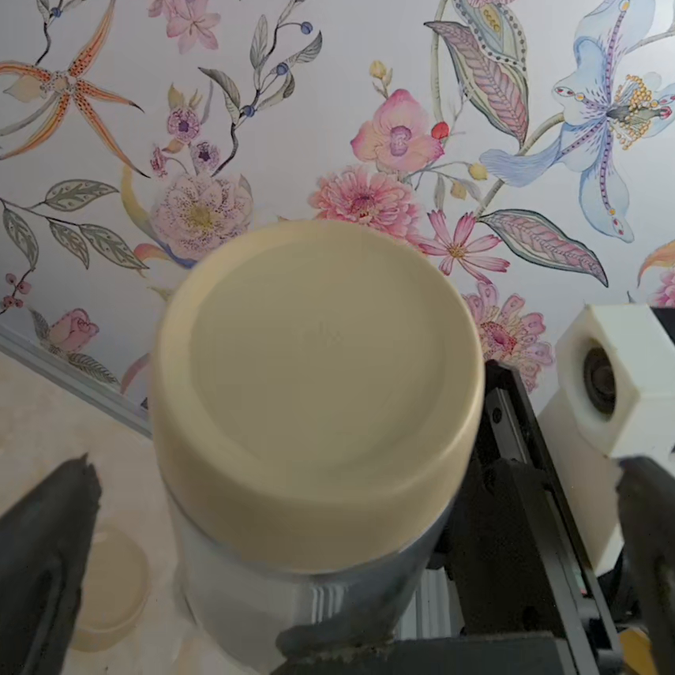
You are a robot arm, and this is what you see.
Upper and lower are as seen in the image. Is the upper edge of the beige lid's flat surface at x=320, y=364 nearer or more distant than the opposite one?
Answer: more distant
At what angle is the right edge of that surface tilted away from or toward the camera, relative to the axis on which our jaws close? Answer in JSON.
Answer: {"direction": "away", "degrees": 5}
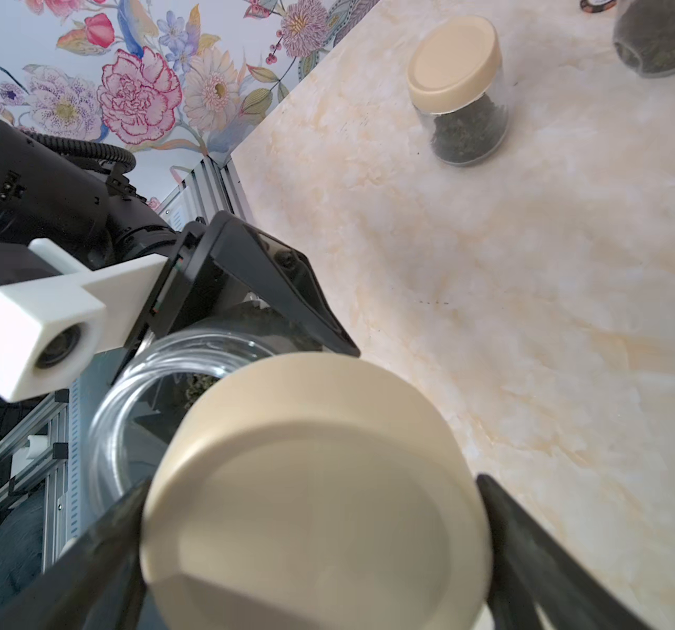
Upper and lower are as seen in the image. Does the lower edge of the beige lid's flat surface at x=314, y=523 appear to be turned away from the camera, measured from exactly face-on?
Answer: yes
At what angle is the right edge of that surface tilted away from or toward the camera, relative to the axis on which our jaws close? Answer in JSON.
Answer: {"direction": "none", "degrees": 0}
